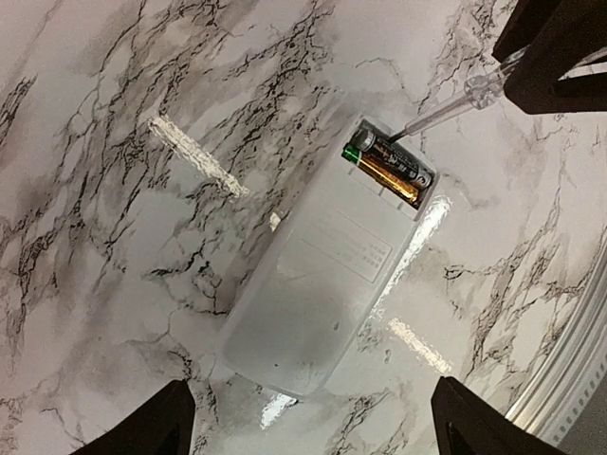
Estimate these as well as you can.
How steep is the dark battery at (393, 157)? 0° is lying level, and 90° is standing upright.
6°
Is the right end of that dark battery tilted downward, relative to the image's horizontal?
yes
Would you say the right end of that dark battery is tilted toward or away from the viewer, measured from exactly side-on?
away from the viewer
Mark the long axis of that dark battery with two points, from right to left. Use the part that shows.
(430, 183) and (355, 133)
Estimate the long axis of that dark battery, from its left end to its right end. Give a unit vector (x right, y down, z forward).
[0.86, 0.43, 0.26]
